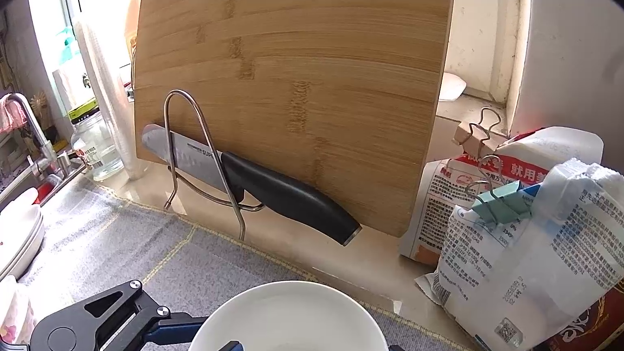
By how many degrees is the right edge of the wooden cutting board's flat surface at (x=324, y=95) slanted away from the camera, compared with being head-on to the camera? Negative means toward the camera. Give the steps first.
Normal (right, down, forward): (-0.52, 0.18, -0.83)
Result: -29
